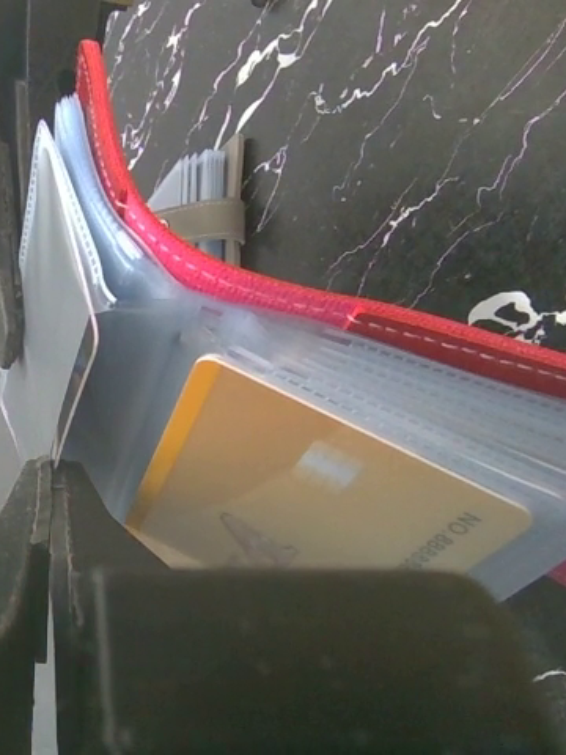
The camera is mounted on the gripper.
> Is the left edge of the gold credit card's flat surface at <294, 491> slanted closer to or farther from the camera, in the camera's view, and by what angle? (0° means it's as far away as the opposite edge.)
8 degrees farther
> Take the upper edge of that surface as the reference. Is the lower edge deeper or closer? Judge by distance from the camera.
deeper
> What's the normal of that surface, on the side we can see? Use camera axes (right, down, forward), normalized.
x=-0.09, y=0.59, z=-0.80
